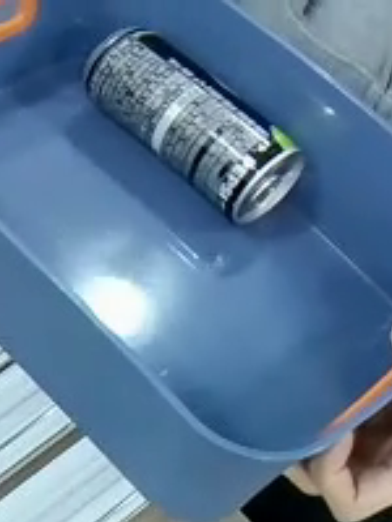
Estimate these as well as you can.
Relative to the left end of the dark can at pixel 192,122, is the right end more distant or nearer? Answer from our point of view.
Nearer.

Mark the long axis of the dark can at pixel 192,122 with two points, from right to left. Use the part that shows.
281,201 and 99,46

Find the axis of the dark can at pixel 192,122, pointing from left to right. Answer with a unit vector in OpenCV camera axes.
(0.67, 0.67, -0.32)

